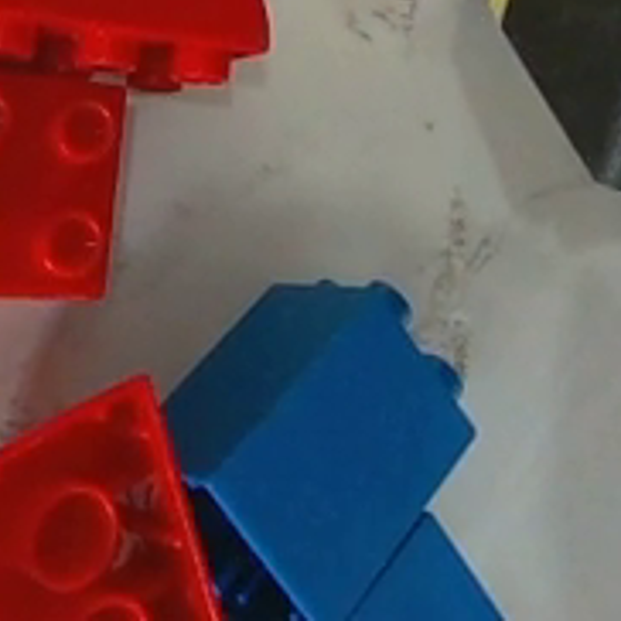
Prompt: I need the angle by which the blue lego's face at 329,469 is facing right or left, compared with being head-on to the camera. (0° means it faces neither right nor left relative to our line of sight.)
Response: right by 33 degrees

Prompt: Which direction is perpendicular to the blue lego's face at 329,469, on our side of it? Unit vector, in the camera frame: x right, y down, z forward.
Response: (0.52, 0.01, -0.85)

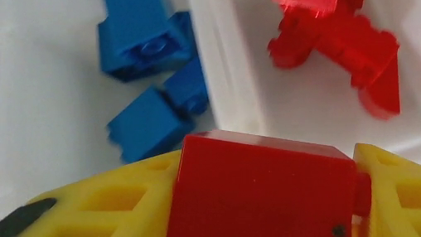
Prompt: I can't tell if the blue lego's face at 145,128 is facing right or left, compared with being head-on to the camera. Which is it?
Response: left

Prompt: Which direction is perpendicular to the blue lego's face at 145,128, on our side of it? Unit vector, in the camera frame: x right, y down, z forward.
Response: (-0.30, -0.07, -0.95)

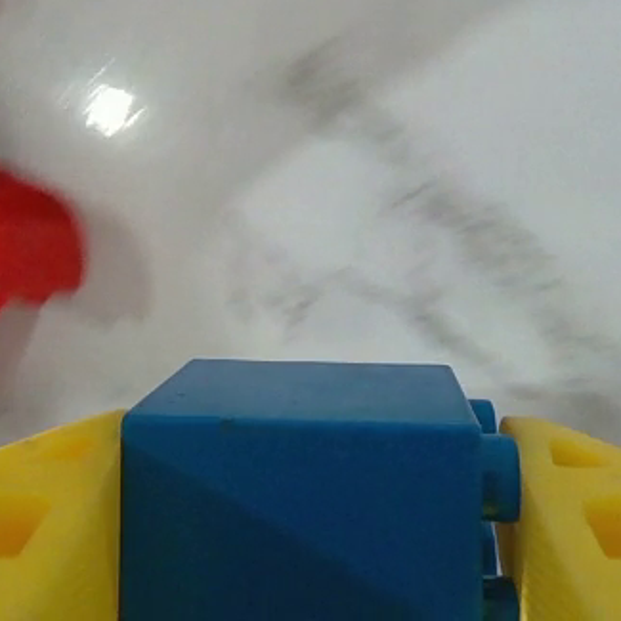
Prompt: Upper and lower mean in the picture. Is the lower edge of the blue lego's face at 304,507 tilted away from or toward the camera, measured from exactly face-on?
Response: away

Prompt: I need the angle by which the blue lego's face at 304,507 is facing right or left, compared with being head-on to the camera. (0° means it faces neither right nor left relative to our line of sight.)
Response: left by 6 degrees

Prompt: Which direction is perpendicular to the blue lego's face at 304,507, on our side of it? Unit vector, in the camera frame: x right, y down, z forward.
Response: (-0.09, 0.16, -0.98)

